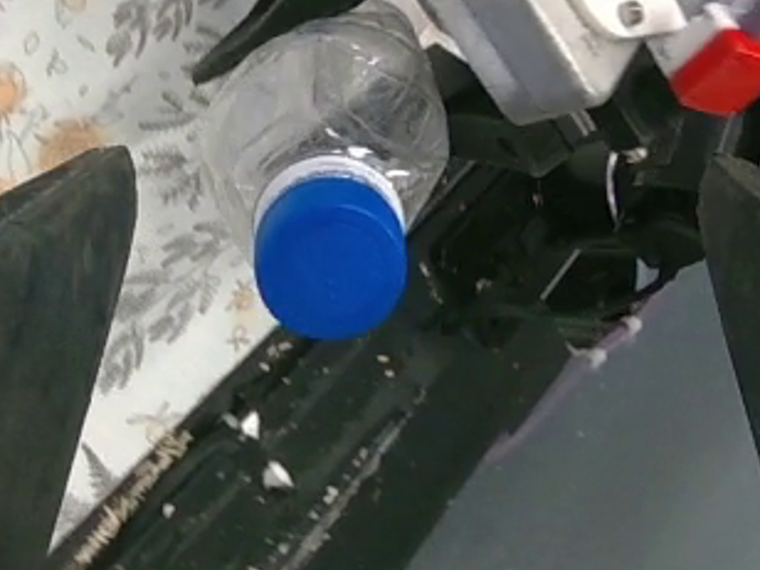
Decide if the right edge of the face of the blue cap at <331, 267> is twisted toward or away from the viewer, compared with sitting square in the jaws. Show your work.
Normal (right, down, forward): [0.11, 0.44, -0.89]
Line between the fingertips: [1.00, 0.01, -0.05]
Result: away
